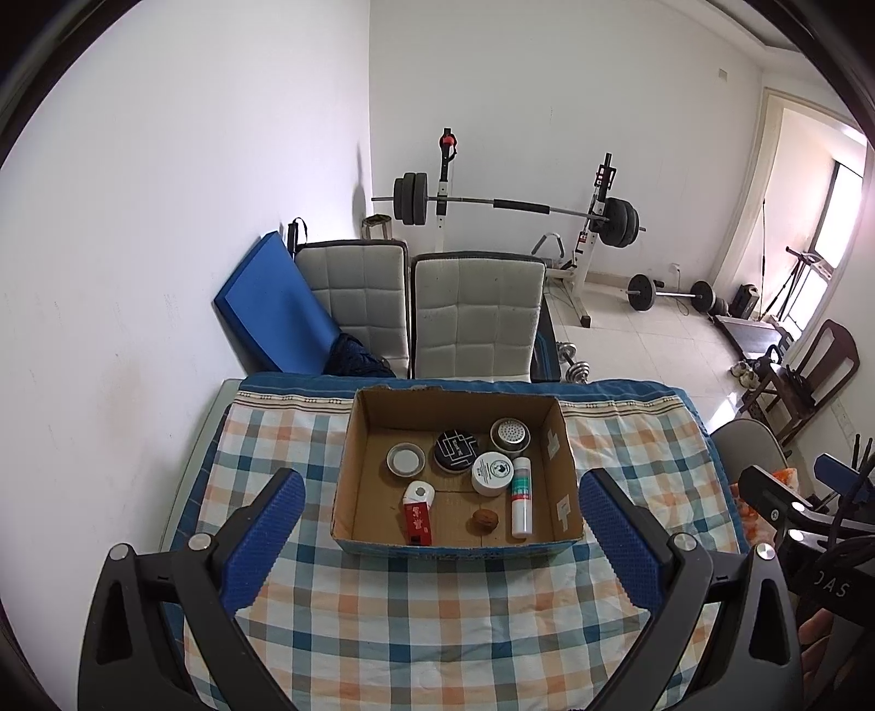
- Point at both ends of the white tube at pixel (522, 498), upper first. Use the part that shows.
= (521, 456) and (521, 539)
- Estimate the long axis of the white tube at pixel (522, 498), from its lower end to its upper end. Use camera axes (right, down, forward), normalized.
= (0.12, -0.71, 0.69)
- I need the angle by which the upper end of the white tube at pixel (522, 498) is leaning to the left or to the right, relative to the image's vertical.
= 0 deg.
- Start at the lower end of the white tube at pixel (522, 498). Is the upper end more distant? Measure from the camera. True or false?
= True.
